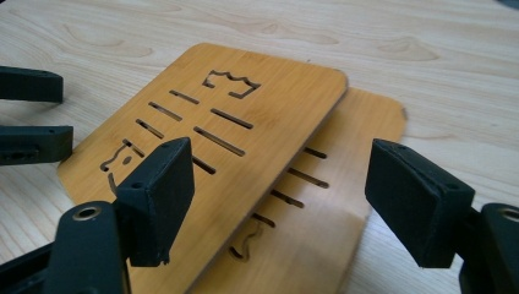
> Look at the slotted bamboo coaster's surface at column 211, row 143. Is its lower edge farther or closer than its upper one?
Closer.
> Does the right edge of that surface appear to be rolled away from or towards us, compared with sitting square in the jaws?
Towards us.
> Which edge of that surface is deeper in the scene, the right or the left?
The left edge.
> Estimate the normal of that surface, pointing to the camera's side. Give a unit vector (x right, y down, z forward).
(-0.26, -0.54, -0.80)
